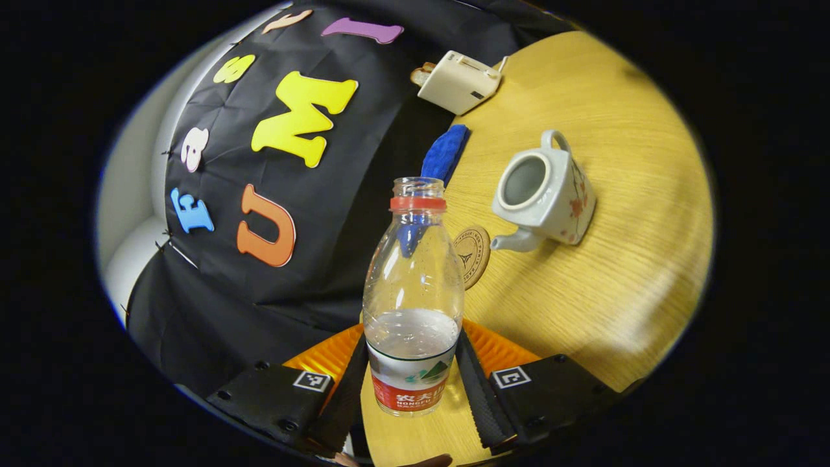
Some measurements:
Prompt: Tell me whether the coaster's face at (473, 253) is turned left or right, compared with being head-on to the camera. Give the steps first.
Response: Normal (right, down, forward): x=-0.88, y=-0.32, z=-0.34
Result: Left.

